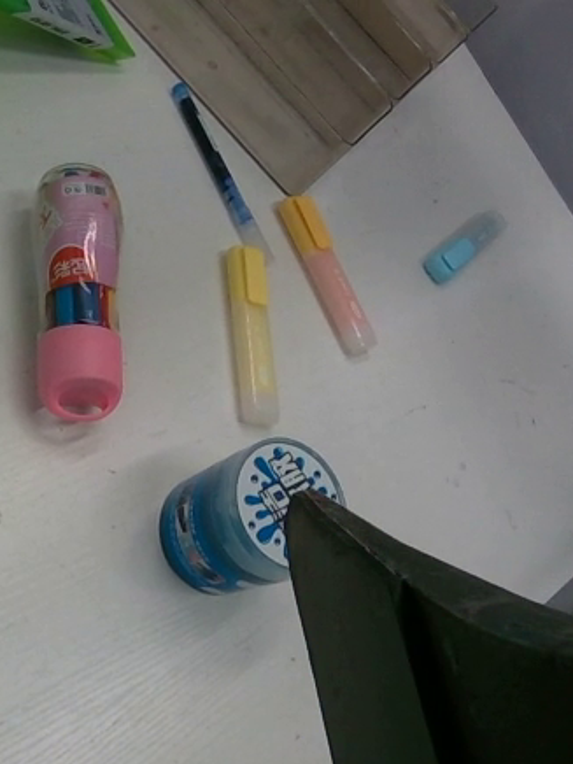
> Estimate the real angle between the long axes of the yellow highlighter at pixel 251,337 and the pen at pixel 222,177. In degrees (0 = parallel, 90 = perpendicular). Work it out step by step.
Ends: upper 244,245; lower 259,426
Axis, lower to upper (right, down, forward): [-0.09, -0.96, 0.28]
Other ends: upper 175,85; lower 266,264
Other axis, lower to upper: [-0.43, -0.90, 0.08]
Result: 23°
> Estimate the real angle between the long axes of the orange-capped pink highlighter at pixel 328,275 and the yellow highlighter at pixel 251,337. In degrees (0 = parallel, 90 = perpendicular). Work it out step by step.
Ends: lower 363,353; upper 292,196
Axis, upper to lower (right, down, forward): [0.39, 0.91, -0.09]
Other ends: upper 244,245; lower 259,426
Other axis, lower to upper: [-0.09, -0.96, 0.28]
Result: 21°
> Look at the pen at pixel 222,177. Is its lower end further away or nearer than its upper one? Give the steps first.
Ends: lower 266,264; upper 175,85
Axis, upper to lower (right, down, forward): [0.43, 0.90, -0.08]
Result: nearer
